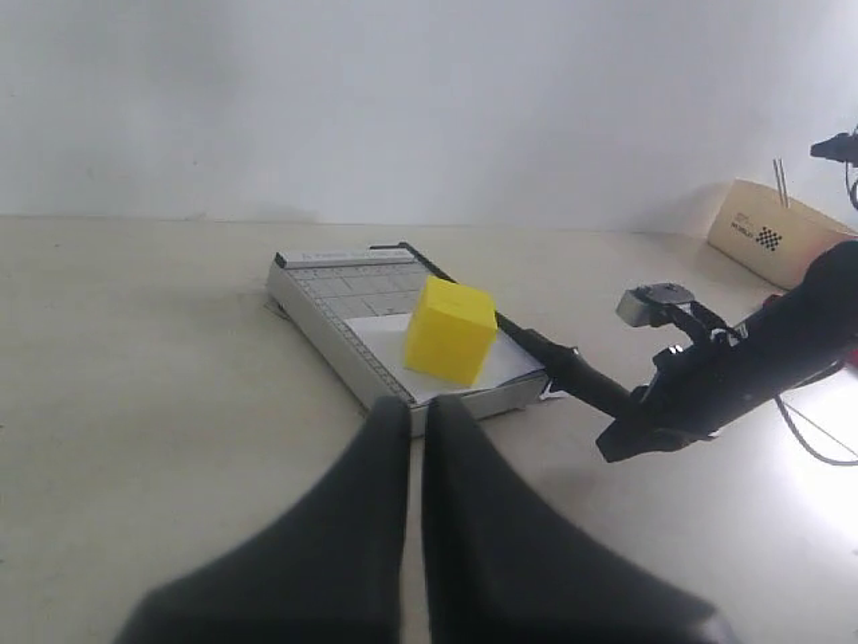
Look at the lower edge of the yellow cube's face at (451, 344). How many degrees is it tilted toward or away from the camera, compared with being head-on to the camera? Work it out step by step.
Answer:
Normal (right, down, forward): (0.00, 0.50, -0.87)
Result: Away by 32 degrees
